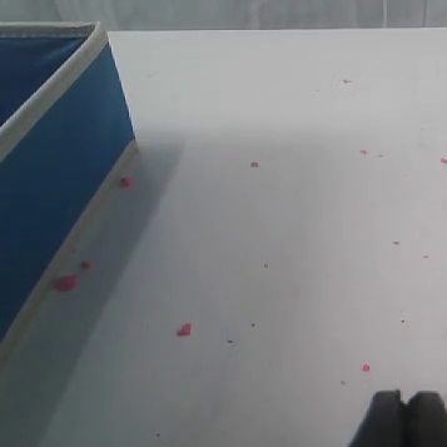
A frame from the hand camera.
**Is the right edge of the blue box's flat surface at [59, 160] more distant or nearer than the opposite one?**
more distant

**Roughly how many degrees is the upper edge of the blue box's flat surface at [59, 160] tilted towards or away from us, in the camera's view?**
towards us by 5°

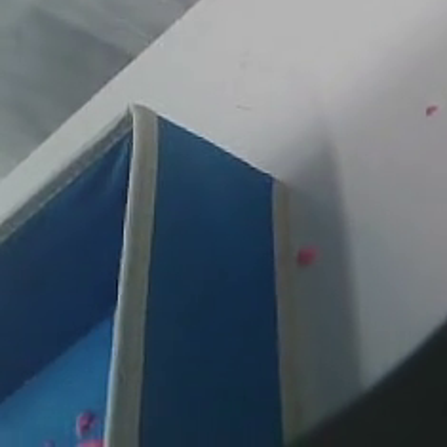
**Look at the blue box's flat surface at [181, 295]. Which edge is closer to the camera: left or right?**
the left edge

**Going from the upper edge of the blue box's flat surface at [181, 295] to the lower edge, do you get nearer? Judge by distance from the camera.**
yes

